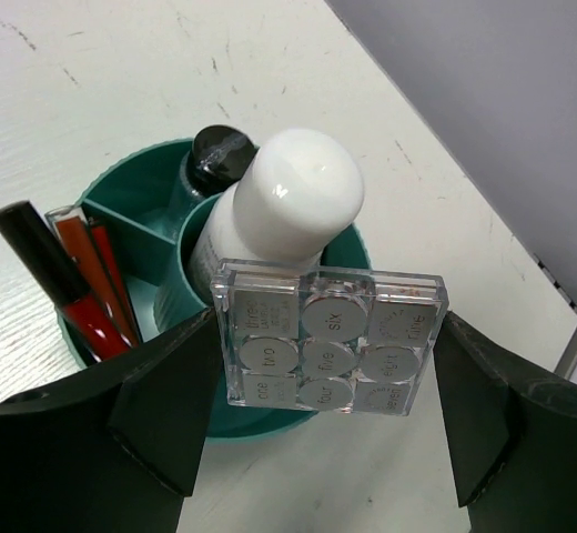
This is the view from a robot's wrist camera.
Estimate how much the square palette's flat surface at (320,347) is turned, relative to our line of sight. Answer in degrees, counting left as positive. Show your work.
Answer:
Normal (right, down, forward): x=-0.14, y=0.59, z=-0.80
Result: 6
